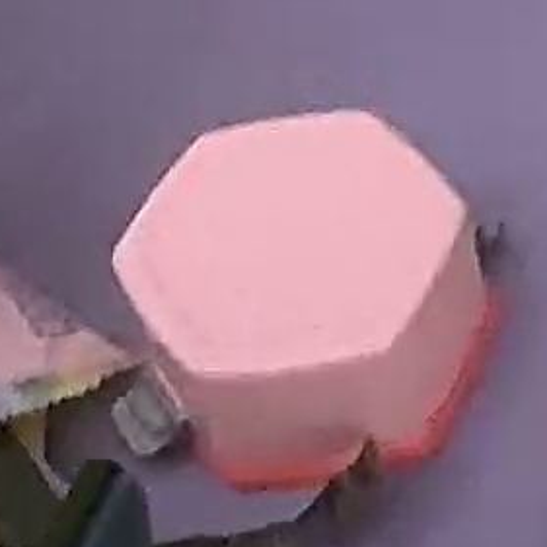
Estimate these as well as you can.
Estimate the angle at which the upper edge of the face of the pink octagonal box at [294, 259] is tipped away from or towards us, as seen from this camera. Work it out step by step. Normal (right, down, forward): x=-0.22, y=-0.60, z=-0.77
Result: 38 degrees away
